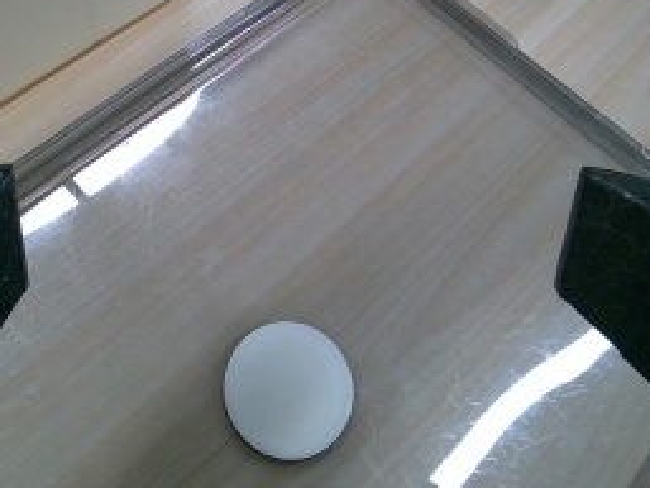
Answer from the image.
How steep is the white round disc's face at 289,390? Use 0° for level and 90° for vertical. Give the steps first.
Normal (right, down, forward): [0.23, -0.31, -0.92]
Up: [0.22, -0.33, -0.92]
Result: 1°
